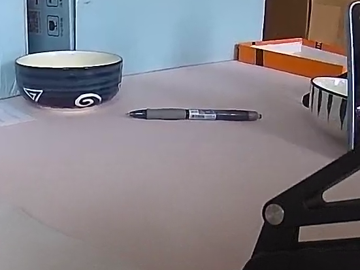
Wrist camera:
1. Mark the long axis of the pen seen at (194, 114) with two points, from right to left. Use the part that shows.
(261, 116) and (128, 114)
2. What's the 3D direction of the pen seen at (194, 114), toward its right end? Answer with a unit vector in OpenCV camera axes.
(0.97, 0.00, 0.22)
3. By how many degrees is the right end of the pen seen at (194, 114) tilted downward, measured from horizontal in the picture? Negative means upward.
1
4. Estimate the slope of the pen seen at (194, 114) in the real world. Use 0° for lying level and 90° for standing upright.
0 degrees.
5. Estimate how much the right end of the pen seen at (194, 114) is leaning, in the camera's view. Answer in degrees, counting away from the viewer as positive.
15
